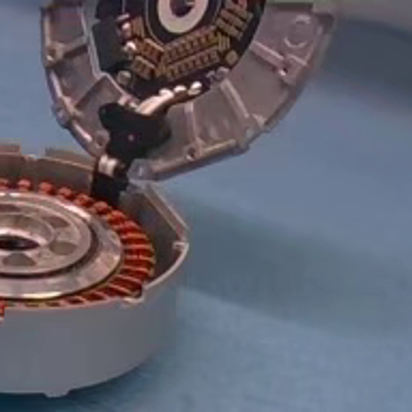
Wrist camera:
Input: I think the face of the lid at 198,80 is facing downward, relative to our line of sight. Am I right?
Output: Nope
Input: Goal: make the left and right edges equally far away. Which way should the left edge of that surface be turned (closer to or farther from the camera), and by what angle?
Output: Turn it closer to the camera by 3 deg
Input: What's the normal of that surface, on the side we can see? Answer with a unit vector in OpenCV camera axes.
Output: x=-0.02, y=-0.30, z=-0.95
